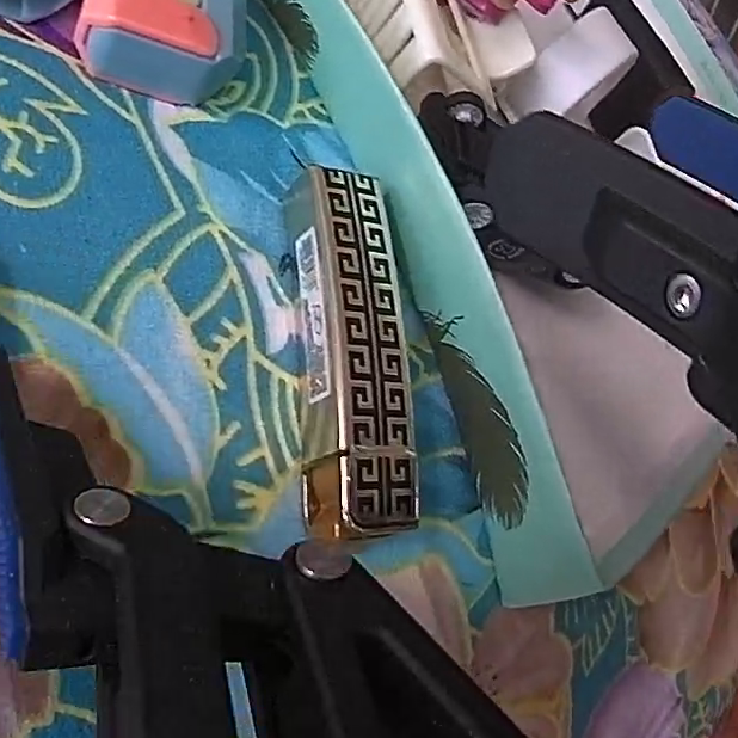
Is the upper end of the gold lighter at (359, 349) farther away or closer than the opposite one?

Farther away.

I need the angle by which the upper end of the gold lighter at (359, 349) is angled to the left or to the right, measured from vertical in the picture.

6 degrees to the left.

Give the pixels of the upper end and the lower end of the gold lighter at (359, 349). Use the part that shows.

(328, 162) and (370, 538)

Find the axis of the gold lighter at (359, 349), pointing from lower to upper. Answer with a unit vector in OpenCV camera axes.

[-0.14, -0.95, 0.26]

